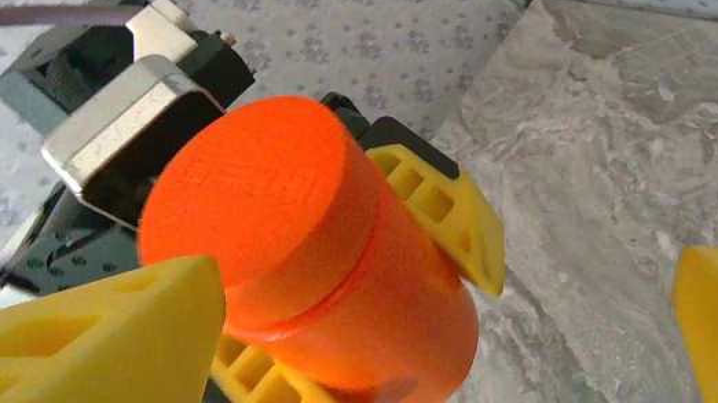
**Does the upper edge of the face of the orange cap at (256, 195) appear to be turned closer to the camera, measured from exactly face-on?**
No.

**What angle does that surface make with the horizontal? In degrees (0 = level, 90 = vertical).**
30°.

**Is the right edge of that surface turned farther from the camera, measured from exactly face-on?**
No.

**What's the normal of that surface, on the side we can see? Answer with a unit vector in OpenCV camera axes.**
x=-0.34, y=-0.42, z=-0.84

